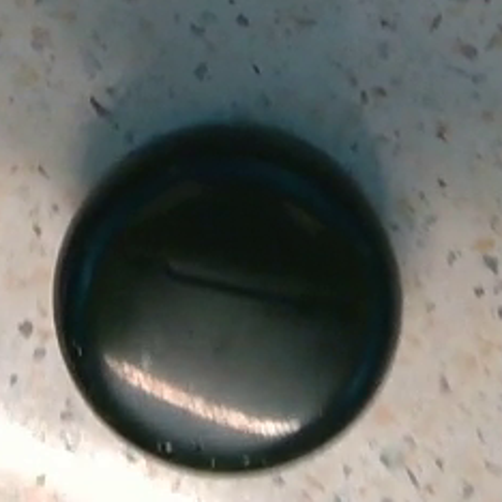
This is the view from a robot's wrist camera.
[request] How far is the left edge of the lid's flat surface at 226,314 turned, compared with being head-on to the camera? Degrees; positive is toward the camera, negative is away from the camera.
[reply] -2
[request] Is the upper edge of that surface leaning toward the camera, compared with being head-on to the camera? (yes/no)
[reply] yes
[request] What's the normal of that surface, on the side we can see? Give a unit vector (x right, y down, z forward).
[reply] x=-0.01, y=0.39, z=-0.92
